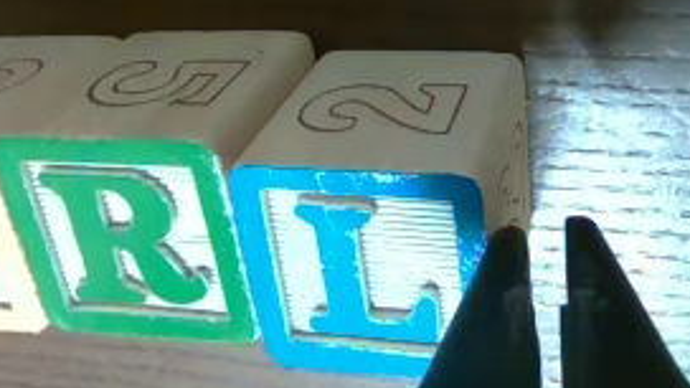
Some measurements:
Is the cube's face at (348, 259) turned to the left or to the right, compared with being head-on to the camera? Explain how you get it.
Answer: Normal (right, down, forward): (-0.33, 0.52, -0.79)
Result: left
